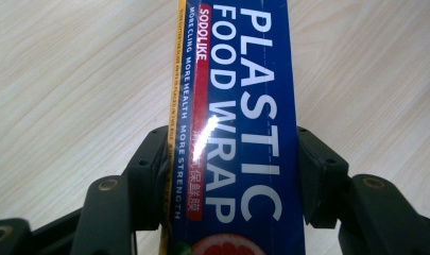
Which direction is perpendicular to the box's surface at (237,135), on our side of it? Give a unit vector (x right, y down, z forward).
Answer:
[0.14, -0.31, -0.94]
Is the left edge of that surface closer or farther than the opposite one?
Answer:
closer
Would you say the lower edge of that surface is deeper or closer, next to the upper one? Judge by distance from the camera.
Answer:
closer
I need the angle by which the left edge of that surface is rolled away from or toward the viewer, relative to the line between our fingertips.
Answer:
6° toward the viewer
